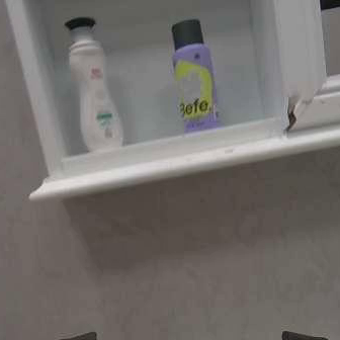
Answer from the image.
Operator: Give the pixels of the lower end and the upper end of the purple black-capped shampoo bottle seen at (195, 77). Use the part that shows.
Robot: (202, 130) and (187, 20)
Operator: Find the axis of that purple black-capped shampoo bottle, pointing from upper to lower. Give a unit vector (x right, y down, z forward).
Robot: x=0.14, y=0.99, z=-0.04
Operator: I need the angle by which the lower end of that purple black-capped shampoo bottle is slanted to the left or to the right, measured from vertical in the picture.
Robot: 7° right
